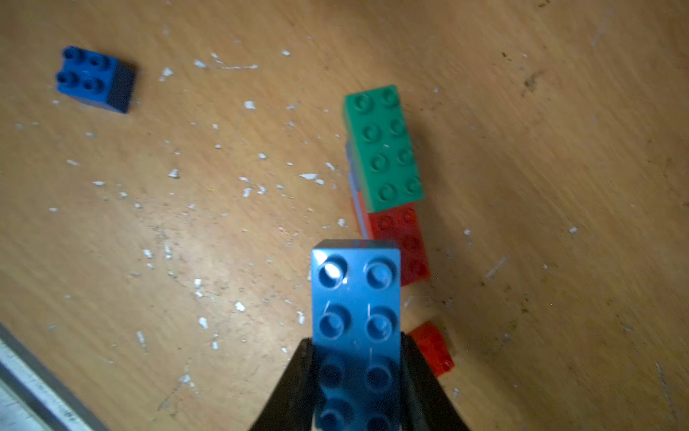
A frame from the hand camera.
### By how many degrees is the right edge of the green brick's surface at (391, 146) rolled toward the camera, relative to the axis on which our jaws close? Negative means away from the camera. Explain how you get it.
Normal (right, down, forward): (0.10, 0.00, -0.99)
Line between the fingertips: (1.00, 0.01, -0.02)
Result: -7

